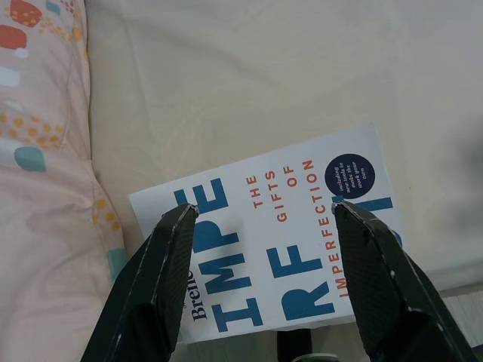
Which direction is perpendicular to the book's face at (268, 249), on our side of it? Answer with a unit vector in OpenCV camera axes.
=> x=-0.20, y=0.10, z=-0.97
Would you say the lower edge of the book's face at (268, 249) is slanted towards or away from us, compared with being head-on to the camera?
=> Away.
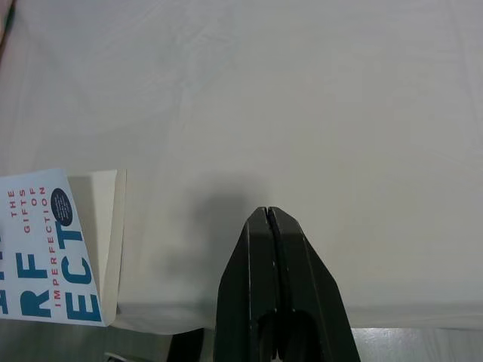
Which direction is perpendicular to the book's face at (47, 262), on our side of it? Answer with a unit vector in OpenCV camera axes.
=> x=-0.35, y=0.08, z=-0.93
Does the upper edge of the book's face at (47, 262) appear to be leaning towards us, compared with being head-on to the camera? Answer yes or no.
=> Yes.
